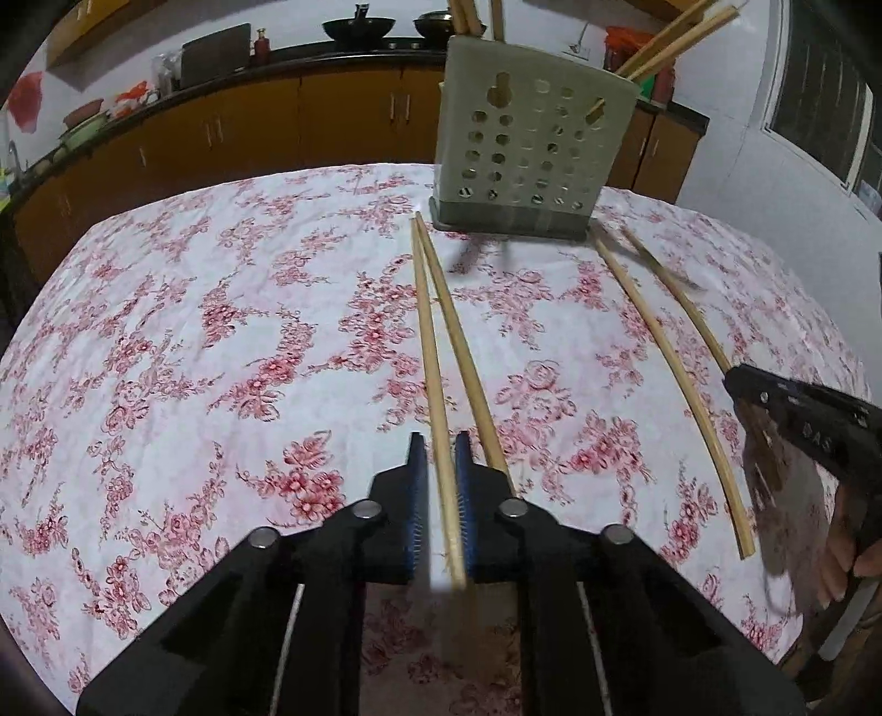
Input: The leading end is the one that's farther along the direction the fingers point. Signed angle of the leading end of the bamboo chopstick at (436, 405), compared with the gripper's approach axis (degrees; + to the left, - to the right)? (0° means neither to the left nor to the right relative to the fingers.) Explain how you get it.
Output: Ends: upper (413, 218); lower (461, 589)
Axis, lower to upper (right, down, forward): (-0.12, -0.77, 0.62)
Fingers: (-0.01, -0.27, 0.96)
Result: 8
